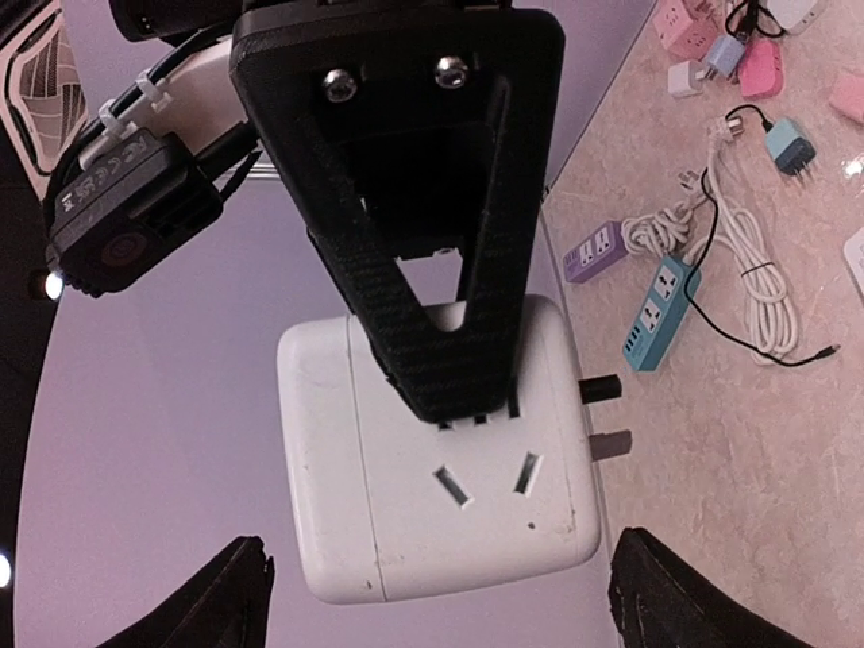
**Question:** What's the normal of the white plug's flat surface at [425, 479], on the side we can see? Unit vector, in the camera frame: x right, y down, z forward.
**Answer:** [0.03, -0.26, -0.97]

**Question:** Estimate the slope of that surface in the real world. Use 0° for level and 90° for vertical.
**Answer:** 79 degrees

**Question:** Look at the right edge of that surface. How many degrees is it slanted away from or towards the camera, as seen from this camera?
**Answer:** Away from the camera by 1 degree

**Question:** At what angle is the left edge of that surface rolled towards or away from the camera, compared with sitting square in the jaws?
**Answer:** Towards the camera by 2 degrees

